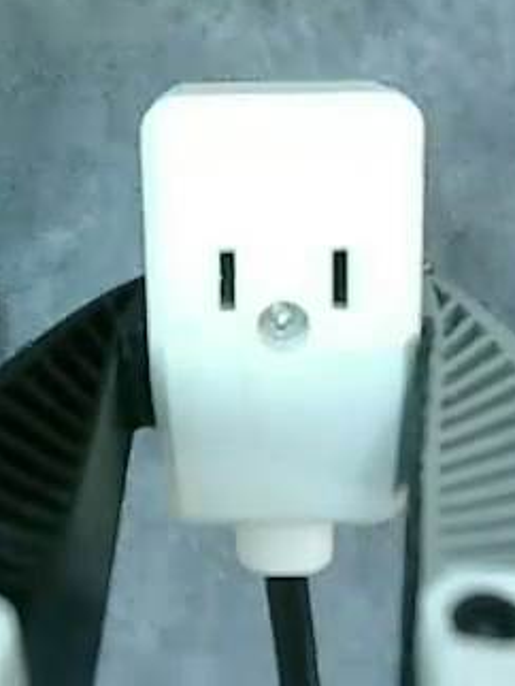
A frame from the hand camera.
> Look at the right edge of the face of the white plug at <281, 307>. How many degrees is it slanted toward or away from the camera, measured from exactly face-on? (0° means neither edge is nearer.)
0°
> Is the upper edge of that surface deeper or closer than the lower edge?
closer
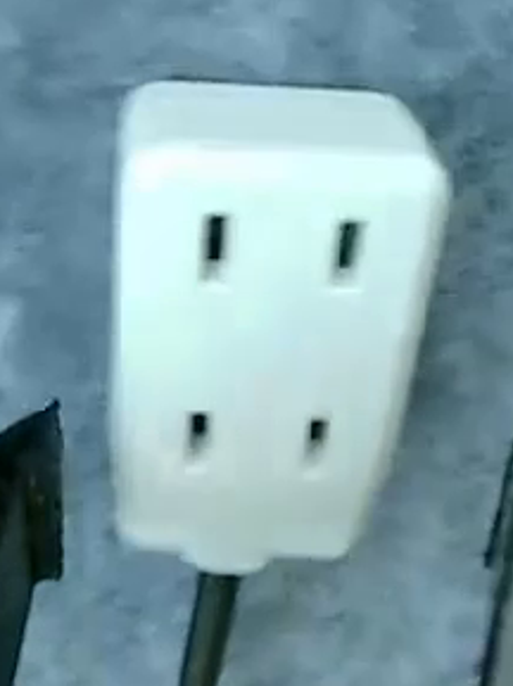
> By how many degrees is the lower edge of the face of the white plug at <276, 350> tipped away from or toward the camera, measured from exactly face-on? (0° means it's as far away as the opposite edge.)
away by 35°
